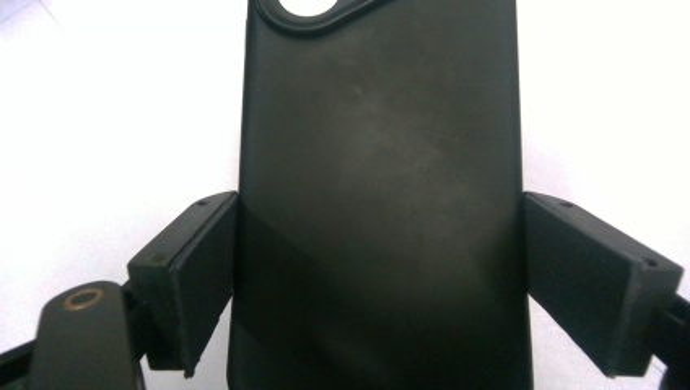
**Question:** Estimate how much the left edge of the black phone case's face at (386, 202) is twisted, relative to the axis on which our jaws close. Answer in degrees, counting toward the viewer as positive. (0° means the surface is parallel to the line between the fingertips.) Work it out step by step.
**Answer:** Normal (right, down, forward): x=-0.03, y=-0.11, z=-0.99
Line between the fingertips: x=1.00, y=0.01, z=0.01
Result: -2

